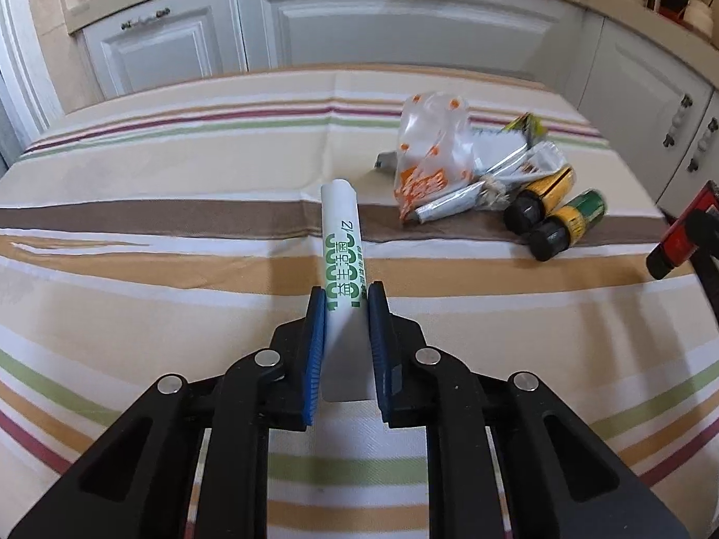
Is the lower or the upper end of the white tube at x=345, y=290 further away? Upper.
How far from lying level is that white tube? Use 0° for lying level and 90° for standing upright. 9°.
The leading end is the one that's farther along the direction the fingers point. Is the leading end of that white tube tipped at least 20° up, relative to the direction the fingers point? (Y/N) Y
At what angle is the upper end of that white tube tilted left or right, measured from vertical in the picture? 3° left.
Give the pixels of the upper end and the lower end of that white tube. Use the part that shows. x=338, y=179 and x=352, y=401
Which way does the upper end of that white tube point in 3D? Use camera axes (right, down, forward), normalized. [-0.08, -0.91, 0.41]
